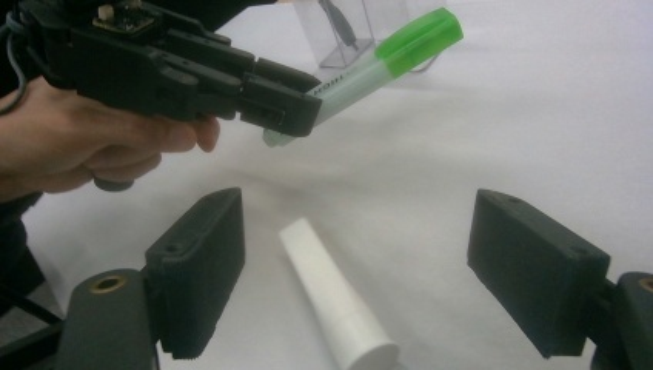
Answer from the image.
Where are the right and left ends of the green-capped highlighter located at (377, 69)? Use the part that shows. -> (455, 16) and (309, 114)
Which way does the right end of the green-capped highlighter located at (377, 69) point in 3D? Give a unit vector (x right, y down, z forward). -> [0.83, -0.49, -0.28]
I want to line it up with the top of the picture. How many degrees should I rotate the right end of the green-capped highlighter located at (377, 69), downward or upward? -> turn it downward by 34 deg
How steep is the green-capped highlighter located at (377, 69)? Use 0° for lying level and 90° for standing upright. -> 14 deg
